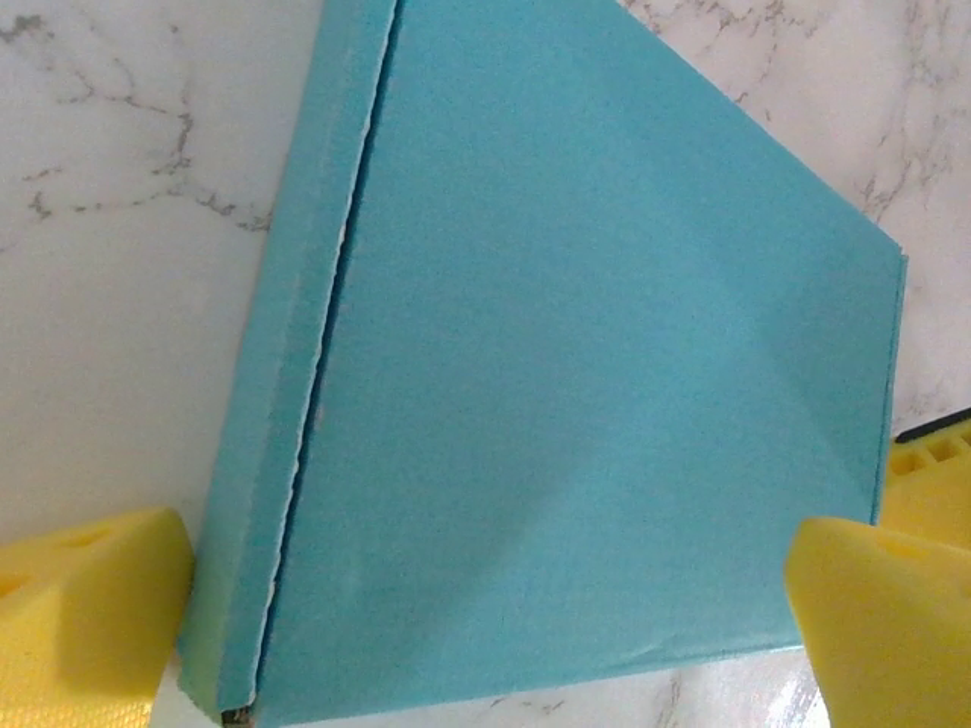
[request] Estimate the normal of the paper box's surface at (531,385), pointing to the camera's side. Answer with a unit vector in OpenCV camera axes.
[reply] x=0.56, y=0.00, z=-0.83
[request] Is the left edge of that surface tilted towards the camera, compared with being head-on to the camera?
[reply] yes
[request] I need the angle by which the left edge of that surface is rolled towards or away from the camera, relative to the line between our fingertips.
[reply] towards by 35 deg
